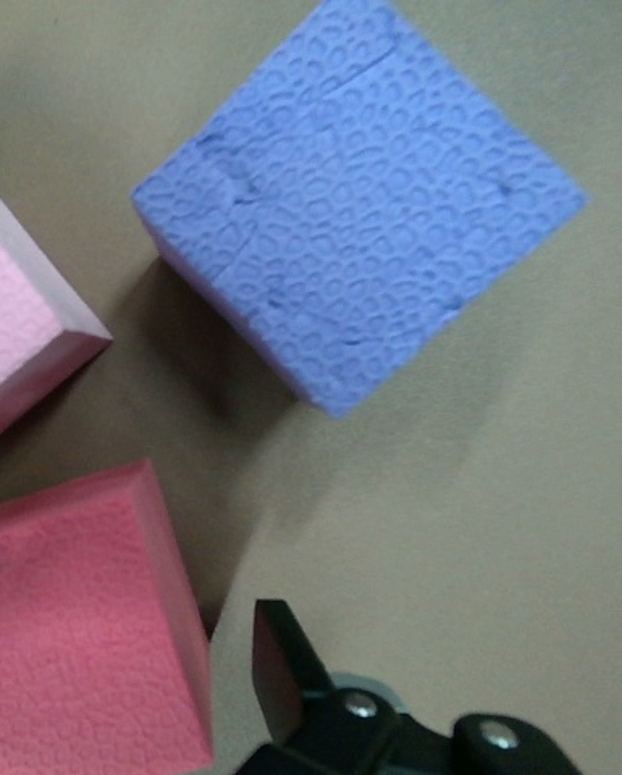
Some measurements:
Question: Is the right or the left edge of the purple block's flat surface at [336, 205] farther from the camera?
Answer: Right

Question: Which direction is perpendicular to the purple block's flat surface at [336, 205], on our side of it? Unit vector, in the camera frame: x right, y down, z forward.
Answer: (0.15, 0.03, -0.99)

